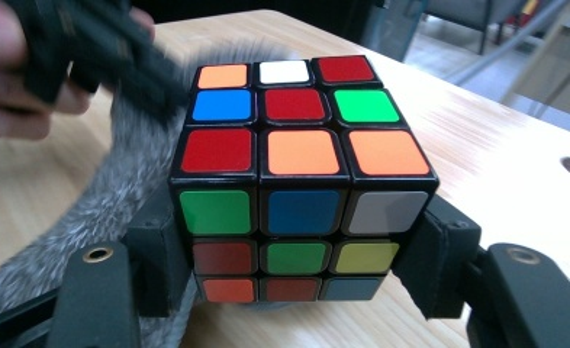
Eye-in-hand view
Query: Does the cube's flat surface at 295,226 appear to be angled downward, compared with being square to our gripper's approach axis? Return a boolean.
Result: true
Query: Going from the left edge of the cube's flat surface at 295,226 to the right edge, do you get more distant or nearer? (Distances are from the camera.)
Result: more distant
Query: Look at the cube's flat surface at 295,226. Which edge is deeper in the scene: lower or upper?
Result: lower
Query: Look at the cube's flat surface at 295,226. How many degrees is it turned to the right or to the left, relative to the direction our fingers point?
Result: right by 2 degrees
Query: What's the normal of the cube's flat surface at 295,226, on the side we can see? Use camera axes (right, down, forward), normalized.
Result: (0.08, 0.64, -0.76)
